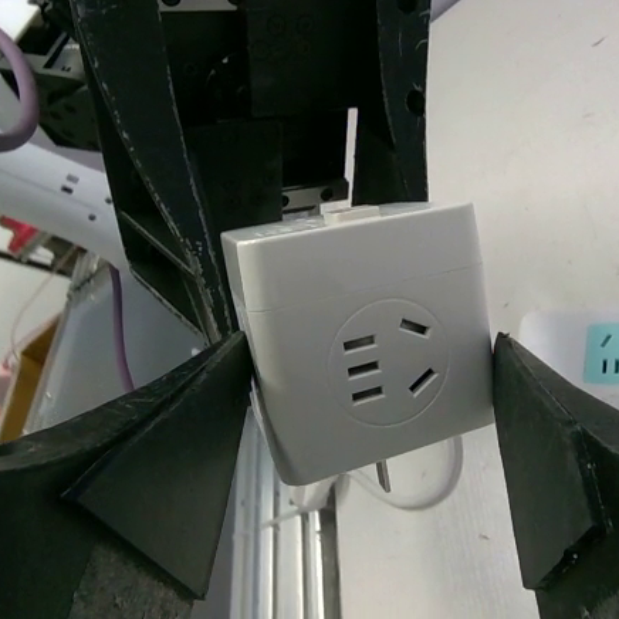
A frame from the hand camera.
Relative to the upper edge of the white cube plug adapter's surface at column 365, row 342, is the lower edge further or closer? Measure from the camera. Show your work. Normal (right, down, forward): (0.14, 0.17, -0.98)
Result: further
